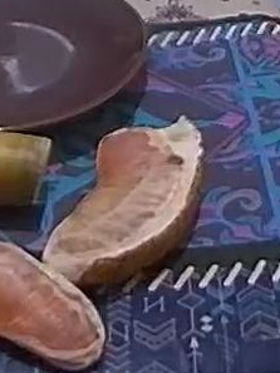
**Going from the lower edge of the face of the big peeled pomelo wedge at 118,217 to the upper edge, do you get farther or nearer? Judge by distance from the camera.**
Farther

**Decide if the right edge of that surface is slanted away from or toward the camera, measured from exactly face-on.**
Toward

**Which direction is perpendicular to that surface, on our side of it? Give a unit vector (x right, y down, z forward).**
(-0.21, -0.78, -0.59)

